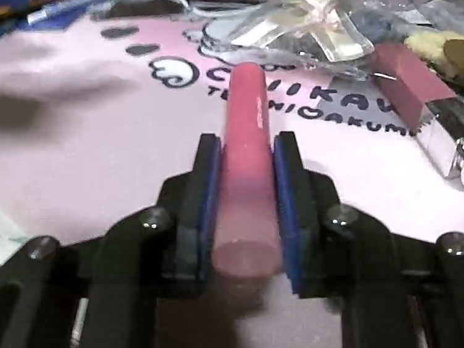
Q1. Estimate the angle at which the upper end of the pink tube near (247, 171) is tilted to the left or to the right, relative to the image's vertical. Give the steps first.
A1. Ends: upper (248, 63); lower (246, 279)
Result: 0°

